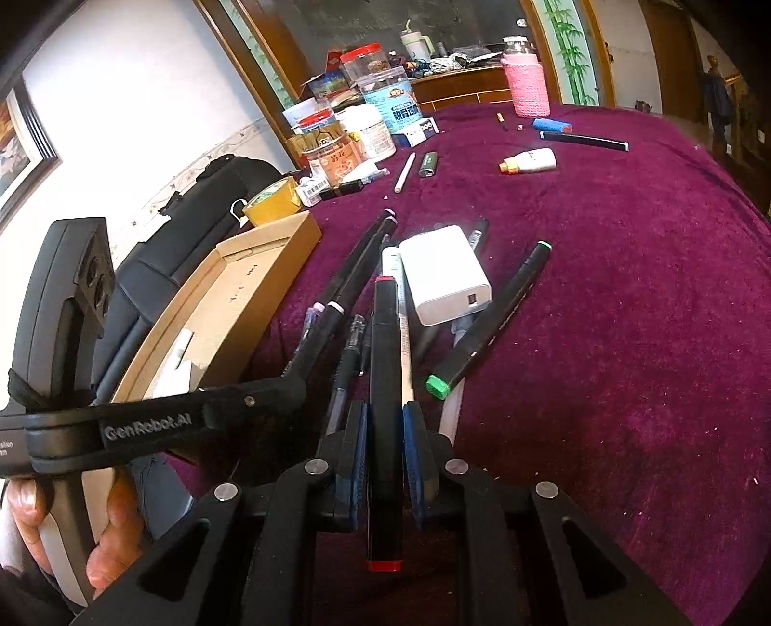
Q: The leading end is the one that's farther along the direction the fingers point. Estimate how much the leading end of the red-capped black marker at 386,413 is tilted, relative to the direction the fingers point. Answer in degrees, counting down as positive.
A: -38
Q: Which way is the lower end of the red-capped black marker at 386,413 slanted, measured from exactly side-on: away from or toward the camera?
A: toward
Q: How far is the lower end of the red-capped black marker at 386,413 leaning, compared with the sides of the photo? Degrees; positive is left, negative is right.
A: 1
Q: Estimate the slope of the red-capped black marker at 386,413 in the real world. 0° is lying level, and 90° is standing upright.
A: 2°
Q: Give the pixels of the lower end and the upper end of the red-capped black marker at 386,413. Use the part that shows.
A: 383,571 and 387,252
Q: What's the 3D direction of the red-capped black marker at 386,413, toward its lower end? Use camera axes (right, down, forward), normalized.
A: x=-0.01, y=0.76, z=-0.65
